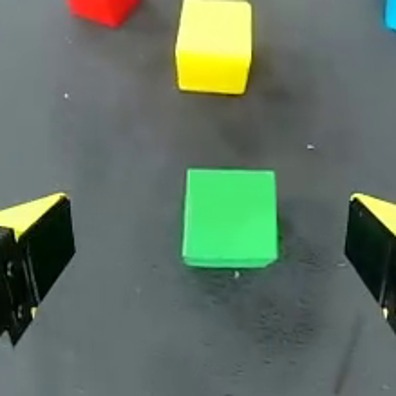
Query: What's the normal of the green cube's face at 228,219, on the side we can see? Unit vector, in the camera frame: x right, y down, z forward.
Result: [-0.03, -0.25, -0.97]
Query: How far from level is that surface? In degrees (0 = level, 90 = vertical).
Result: 0 degrees
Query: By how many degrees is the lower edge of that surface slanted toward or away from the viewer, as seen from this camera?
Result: 12 degrees toward the viewer
